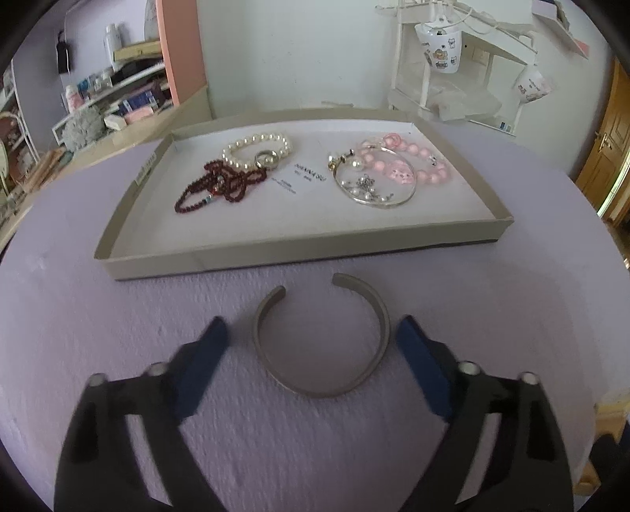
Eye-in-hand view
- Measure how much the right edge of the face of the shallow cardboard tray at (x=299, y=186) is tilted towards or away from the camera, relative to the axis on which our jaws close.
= 1° towards
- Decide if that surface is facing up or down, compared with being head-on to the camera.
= Up
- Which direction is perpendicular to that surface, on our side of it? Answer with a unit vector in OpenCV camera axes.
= [0.00, -0.57, -0.82]
